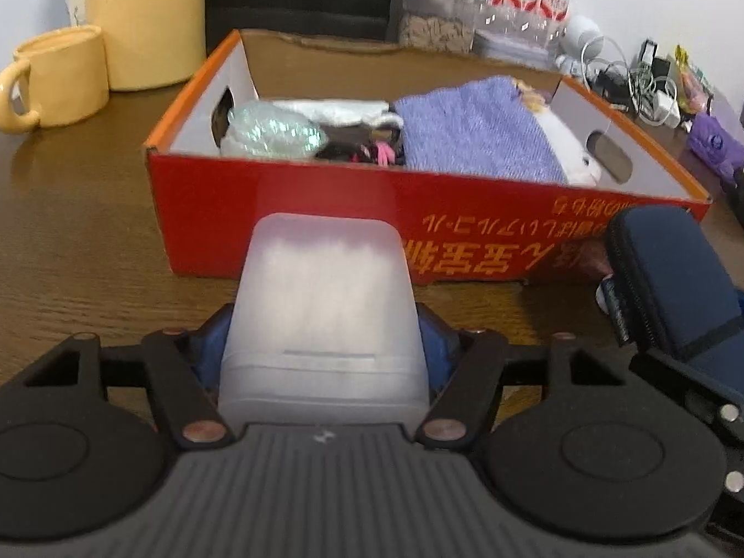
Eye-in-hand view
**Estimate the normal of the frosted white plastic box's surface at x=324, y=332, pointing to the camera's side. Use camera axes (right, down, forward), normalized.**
(0.15, -0.73, -0.67)

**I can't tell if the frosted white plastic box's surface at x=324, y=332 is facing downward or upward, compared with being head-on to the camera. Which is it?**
up

